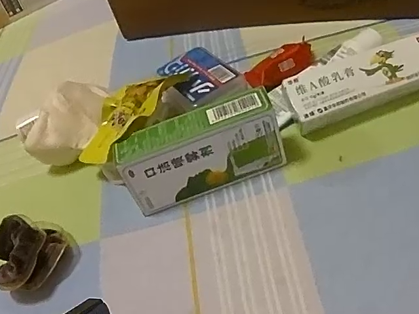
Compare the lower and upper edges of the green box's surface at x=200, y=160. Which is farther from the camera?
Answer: The lower edge
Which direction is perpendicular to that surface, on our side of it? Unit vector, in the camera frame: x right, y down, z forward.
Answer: [0.20, 0.63, -0.75]
